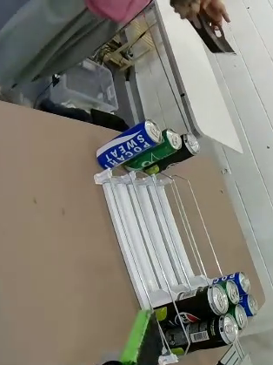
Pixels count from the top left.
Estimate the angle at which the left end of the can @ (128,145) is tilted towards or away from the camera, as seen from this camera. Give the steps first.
Ends: left (98,163); right (159,128)
Axis, right to left (right, down, forward): [-0.77, 0.39, 0.50]
Result: Away from the camera by 29°
